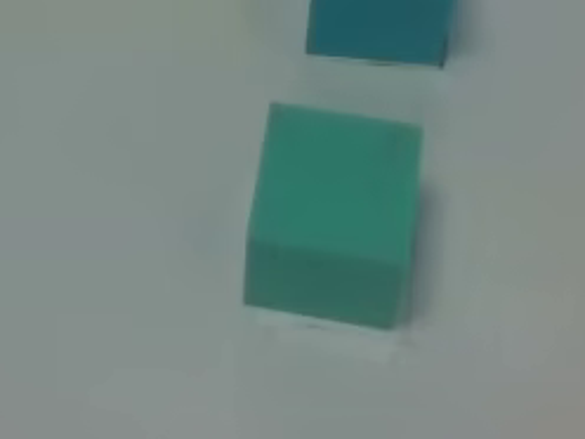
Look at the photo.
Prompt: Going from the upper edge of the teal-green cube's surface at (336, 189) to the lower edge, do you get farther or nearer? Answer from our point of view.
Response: Nearer.

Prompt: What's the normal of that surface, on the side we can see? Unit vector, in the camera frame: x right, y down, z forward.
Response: [0.06, -0.48, -0.87]

